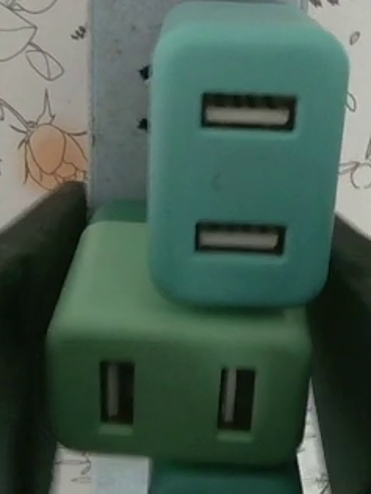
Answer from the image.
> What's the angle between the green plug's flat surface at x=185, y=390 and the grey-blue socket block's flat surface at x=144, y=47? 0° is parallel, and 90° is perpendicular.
1°
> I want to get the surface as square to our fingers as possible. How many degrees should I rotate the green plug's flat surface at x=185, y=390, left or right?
turn it right by 1°
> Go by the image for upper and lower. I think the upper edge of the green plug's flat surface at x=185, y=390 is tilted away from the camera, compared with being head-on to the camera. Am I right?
no
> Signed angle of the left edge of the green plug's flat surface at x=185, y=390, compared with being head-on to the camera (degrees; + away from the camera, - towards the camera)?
2
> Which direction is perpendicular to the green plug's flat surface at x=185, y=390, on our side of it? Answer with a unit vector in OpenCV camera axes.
[-0.03, 0.46, -0.89]
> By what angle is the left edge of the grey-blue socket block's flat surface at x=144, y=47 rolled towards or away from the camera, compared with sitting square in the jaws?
away by 2°
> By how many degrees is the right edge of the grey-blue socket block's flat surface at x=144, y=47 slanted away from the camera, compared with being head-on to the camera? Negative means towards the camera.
-6
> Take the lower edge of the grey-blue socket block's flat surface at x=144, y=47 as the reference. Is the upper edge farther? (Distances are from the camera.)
no
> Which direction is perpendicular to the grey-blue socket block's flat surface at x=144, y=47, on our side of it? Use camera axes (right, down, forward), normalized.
[-0.04, 0.45, -0.89]
